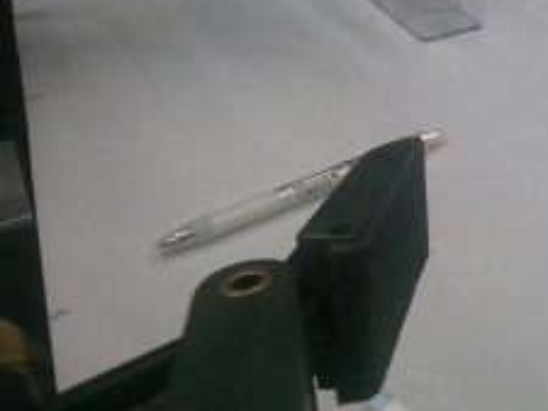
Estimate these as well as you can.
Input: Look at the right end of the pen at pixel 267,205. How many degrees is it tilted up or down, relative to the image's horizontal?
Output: 23 degrees up.
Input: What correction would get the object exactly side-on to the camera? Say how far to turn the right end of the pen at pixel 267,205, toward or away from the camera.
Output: Turn it 7 degrees toward the camera.
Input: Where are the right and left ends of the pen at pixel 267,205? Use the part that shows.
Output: 363,165 and 156,251
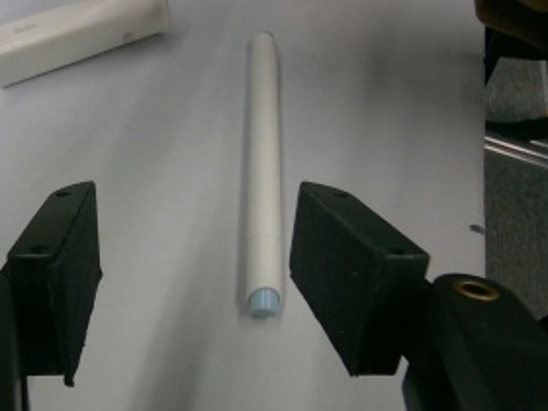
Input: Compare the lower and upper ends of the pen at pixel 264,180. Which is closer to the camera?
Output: The lower end.
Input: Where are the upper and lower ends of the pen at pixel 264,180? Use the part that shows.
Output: 264,33 and 263,317
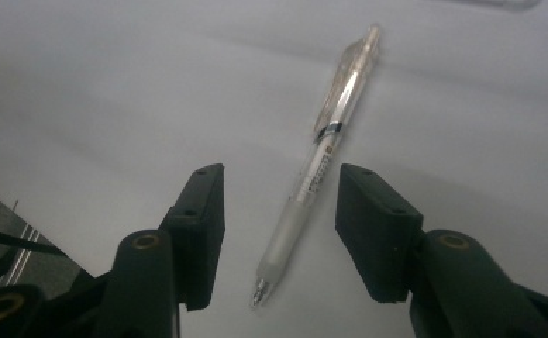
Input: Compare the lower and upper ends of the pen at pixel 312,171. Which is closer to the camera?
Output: The lower end.
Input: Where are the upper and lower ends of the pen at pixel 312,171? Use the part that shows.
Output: 372,23 and 255,309
